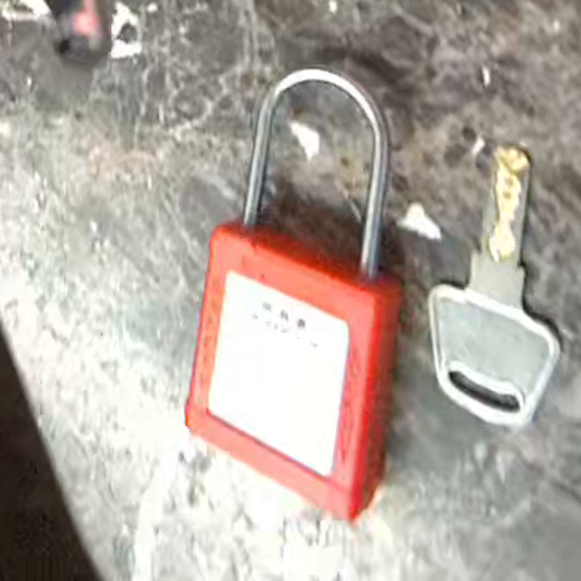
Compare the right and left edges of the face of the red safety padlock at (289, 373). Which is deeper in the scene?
left

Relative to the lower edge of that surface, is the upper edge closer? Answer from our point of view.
yes

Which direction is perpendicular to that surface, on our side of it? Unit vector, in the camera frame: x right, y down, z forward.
[-0.30, 0.16, -0.94]

